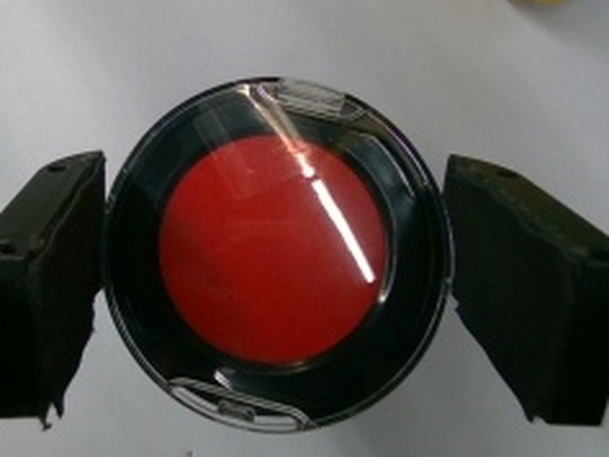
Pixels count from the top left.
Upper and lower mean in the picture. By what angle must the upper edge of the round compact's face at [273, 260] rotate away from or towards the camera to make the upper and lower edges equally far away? 0°
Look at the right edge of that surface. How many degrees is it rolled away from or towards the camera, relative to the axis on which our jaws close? Towards by 3°
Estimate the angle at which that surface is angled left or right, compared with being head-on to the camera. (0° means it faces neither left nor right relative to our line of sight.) Right by 3°
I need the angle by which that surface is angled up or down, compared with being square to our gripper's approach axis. Up by 29°
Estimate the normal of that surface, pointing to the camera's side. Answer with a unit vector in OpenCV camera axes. x=0.11, y=-0.05, z=-0.99
